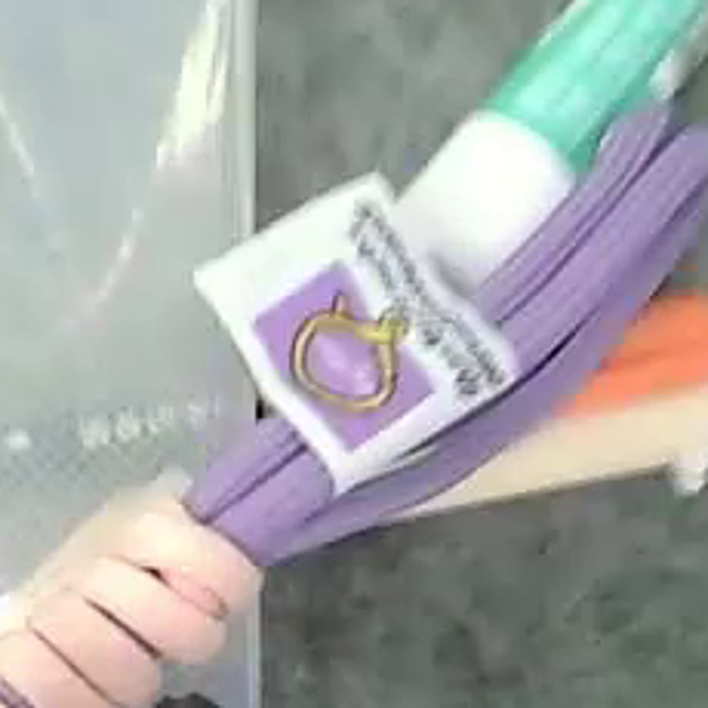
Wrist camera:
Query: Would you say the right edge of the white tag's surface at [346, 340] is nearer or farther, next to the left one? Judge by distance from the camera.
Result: Farther
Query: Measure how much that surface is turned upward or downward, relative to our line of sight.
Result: 27 degrees up
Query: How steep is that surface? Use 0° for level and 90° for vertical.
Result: 14 degrees
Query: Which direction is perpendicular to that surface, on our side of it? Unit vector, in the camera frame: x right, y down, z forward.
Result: x=0.23, y=-0.43, z=-0.87
